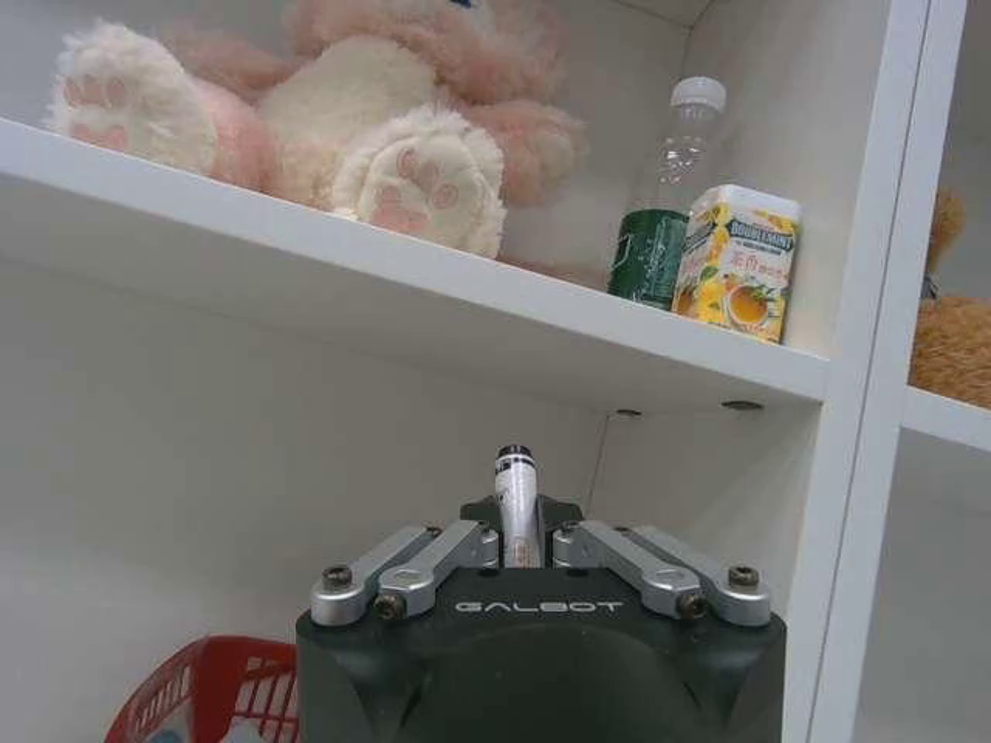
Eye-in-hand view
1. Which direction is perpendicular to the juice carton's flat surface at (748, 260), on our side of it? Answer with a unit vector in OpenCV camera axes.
x=0.10, y=-0.12, z=-0.99
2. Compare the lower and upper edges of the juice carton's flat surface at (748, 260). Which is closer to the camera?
The lower edge.
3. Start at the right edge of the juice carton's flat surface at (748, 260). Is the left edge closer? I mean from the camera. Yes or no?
Yes.
